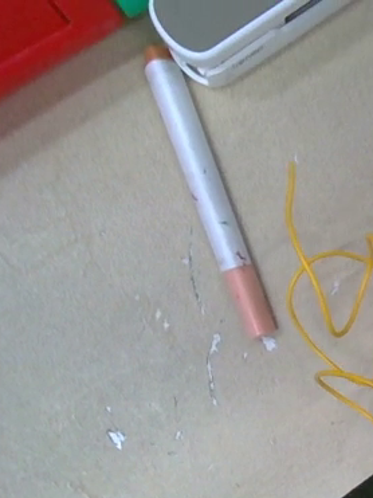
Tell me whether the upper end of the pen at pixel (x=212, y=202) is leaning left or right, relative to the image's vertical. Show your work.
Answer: Ends: upper (x=152, y=46); lower (x=263, y=336)
Result: left
